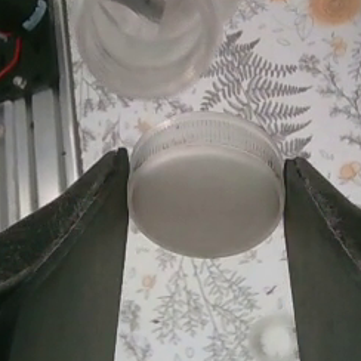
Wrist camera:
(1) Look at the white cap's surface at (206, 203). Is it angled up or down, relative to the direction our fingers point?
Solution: up
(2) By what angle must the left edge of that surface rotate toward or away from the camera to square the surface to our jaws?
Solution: turn it toward the camera by 2°
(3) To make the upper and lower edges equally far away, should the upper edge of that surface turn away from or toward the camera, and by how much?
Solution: turn it away from the camera by 39°
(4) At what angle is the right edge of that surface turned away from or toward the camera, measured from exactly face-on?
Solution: toward by 4°
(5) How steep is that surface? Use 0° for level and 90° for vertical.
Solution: 55°
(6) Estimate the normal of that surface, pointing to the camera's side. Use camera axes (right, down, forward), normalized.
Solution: (-0.09, 0.60, -0.80)
